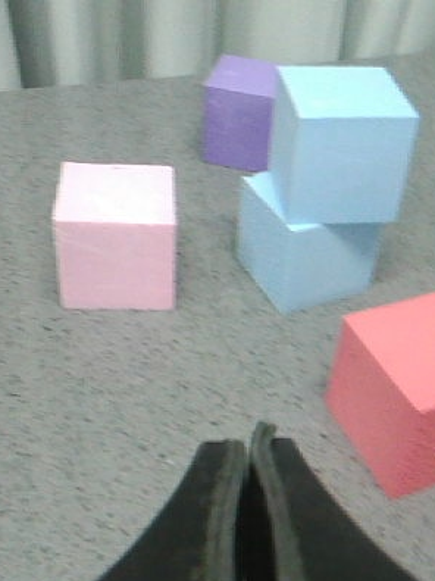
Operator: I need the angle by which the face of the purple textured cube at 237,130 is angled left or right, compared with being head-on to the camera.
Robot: 15° left
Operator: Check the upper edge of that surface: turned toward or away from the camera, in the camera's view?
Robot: toward
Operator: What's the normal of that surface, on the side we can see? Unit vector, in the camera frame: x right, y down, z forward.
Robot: (-0.26, 0.60, -0.76)
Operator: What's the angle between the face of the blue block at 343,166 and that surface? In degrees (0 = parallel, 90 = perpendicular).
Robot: 21°
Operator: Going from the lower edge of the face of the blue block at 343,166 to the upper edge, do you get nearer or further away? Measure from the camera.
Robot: nearer
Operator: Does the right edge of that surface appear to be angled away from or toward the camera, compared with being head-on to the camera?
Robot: away
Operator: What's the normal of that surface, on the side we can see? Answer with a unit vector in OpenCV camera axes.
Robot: (0.10, 0.62, -0.78)
